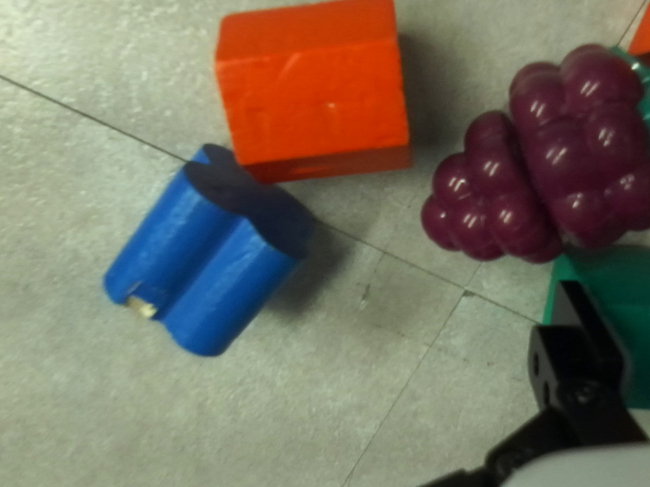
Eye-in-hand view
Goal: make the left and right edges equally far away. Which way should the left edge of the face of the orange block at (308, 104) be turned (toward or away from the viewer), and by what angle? turn it toward the viewer by 8°
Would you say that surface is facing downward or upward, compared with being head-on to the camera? downward
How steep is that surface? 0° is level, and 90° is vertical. 1°
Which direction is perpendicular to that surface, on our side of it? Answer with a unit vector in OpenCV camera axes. x=-0.11, y=0.40, z=-0.91
